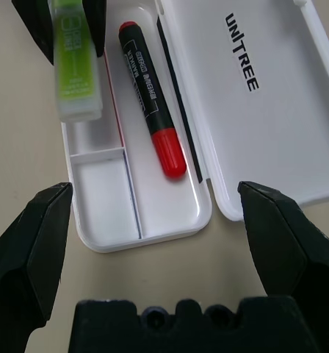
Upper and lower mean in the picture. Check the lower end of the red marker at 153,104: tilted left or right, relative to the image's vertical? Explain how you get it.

Ends: lower 177,178; upper 125,22
Result: Right

